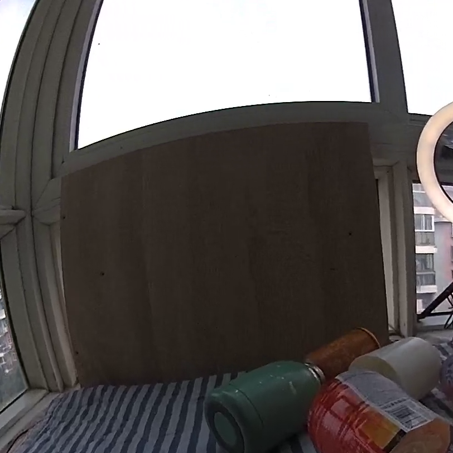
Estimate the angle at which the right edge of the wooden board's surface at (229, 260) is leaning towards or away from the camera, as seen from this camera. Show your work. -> Normal (right, down, forward): [-0.14, -0.18, -0.97]
Result: Towards by 7 degrees
